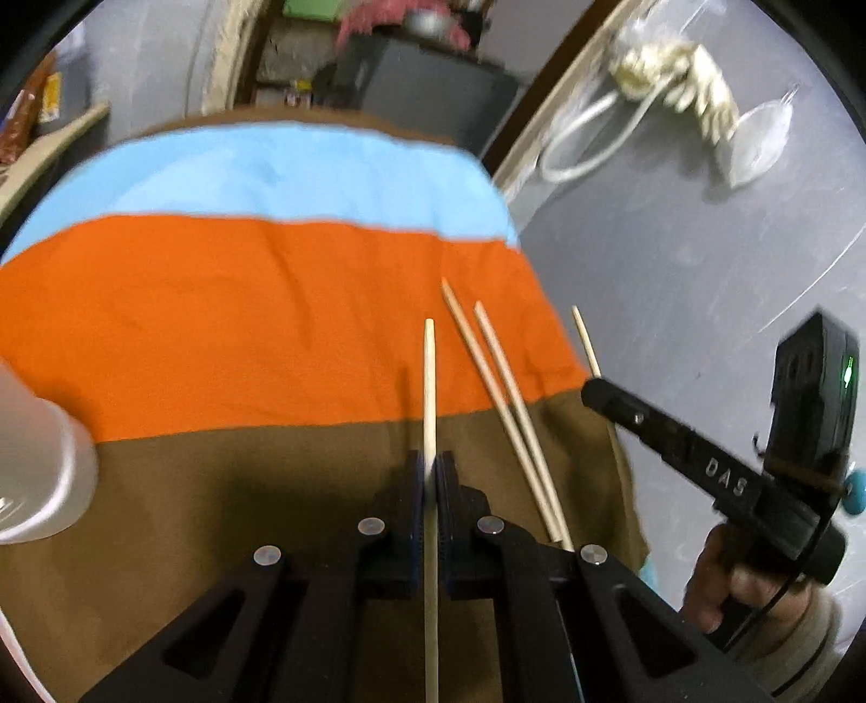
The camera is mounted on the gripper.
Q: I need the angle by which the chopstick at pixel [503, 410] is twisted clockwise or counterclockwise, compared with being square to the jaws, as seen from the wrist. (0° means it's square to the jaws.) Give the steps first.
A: Ends: upper [440, 279]; lower [558, 542]
Axis, lower to upper (right, down, forward): x=-0.34, y=-0.82, z=0.45
Fingers: x=-0.02, y=-0.19, z=0.98
Result: 25 degrees CCW
